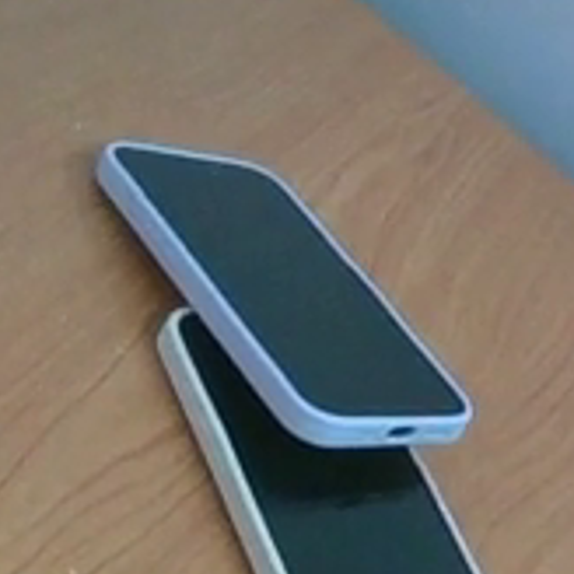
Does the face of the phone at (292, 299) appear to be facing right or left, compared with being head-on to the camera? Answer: right
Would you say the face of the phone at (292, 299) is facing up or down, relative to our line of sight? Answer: up
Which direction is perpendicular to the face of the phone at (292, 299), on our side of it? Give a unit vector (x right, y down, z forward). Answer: [0.39, -0.79, -0.47]
